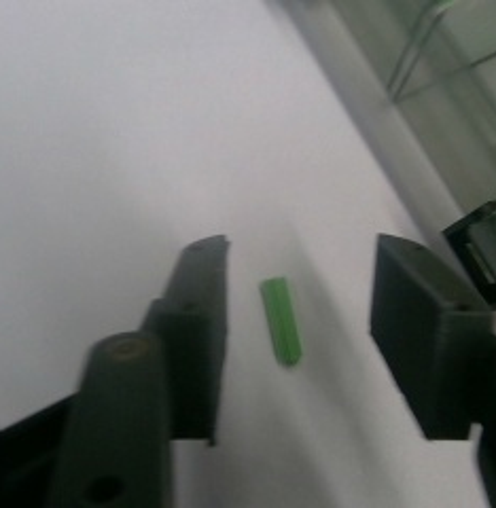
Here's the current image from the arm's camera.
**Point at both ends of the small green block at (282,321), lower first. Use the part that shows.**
(292,365) and (272,279)

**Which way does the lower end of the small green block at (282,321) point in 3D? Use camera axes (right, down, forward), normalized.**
x=0.21, y=0.95, z=-0.22

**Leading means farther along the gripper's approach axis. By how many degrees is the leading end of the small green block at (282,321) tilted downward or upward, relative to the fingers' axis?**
59° up.

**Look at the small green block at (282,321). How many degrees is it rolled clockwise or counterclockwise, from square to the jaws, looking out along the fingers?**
15° CCW.

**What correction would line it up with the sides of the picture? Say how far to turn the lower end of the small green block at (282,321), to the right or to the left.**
Turn it 13° left.

